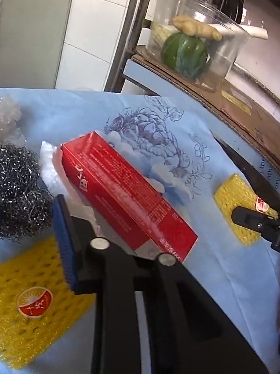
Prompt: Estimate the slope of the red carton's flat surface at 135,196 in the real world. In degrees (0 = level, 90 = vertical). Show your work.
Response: Normal (right, down, forward): (0.47, -0.57, -0.67)
Up: (0.48, -0.58, -0.66)
Result: 1 deg.

